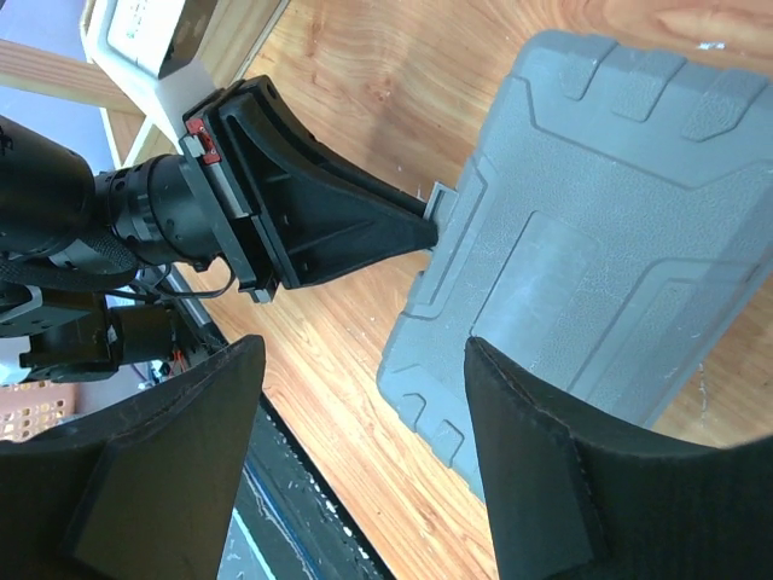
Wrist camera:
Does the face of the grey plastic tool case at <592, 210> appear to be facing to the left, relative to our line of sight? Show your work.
Normal (right, down, forward): [-0.67, 0.08, -0.74]
Result: Yes
